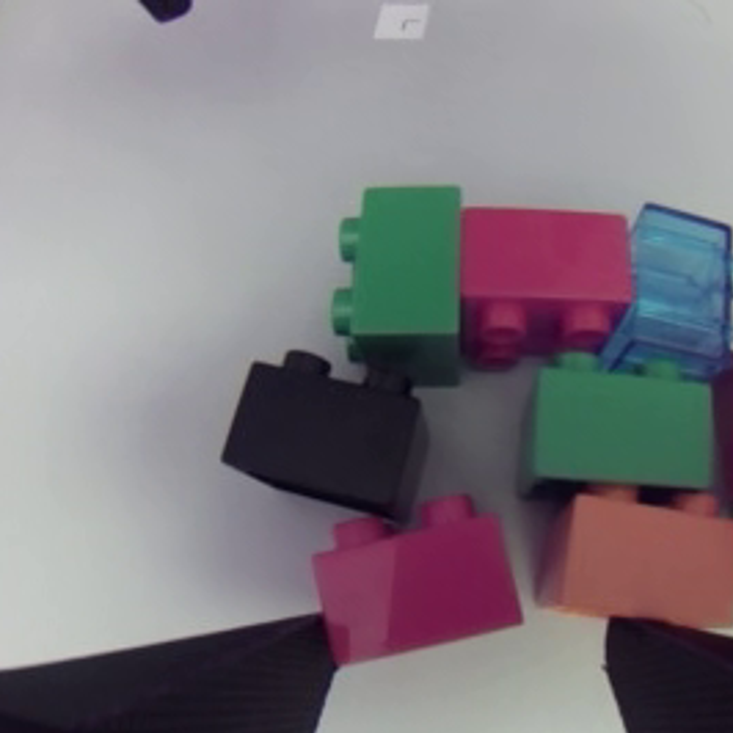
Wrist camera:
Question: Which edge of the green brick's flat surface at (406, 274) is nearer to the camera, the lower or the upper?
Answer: lower

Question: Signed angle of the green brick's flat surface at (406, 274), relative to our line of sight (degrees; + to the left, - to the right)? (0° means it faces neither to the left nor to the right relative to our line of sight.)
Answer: 7

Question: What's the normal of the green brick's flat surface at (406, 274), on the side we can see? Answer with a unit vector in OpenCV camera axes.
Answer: x=-0.17, y=-0.31, z=-0.93

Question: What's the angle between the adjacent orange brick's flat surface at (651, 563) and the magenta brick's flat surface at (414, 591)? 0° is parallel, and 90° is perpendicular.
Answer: 2 degrees

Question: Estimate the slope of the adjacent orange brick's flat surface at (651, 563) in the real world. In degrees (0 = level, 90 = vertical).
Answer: 1 degree

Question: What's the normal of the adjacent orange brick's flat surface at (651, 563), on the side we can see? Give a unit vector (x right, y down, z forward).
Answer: x=-0.14, y=-0.30, z=-0.94

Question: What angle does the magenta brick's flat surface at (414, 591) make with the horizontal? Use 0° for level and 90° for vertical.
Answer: 2 degrees

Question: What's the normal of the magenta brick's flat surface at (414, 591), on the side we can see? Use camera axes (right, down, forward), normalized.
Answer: x=-0.17, y=-0.29, z=-0.94

